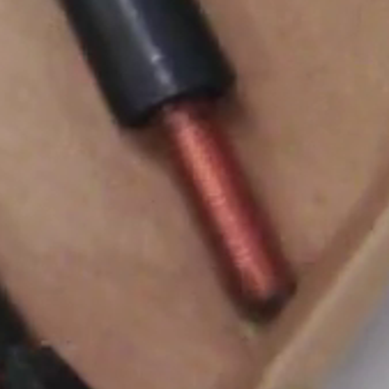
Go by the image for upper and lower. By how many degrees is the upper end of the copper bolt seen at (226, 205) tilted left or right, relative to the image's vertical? 24° left
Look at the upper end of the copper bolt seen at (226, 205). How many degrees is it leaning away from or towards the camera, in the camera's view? 3° towards
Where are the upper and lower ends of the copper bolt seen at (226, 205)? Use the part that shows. (180, 101) and (275, 314)
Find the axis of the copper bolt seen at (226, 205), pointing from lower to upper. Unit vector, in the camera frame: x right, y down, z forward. (-0.38, -0.93, -0.03)
